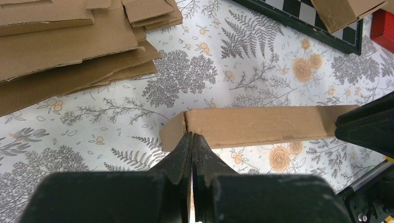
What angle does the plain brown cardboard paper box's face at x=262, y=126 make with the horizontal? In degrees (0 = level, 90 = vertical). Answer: 7 degrees
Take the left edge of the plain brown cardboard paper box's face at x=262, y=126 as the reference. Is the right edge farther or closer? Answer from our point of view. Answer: farther
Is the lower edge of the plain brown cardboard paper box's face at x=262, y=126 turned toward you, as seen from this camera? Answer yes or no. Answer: yes
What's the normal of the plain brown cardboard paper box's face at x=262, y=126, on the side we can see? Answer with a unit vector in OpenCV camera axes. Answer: [0.30, -0.24, -0.92]
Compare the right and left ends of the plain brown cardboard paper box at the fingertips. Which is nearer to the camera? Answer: left
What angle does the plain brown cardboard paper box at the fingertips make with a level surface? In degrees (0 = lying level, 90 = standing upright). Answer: 1 degree
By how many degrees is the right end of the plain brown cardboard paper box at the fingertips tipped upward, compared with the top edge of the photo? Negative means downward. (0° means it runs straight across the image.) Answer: 0
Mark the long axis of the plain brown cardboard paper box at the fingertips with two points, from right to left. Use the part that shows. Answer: x=359, y=125 and x=159, y=125
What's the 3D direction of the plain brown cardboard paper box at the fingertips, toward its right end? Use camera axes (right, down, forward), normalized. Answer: [0.96, 0.02, 0.29]
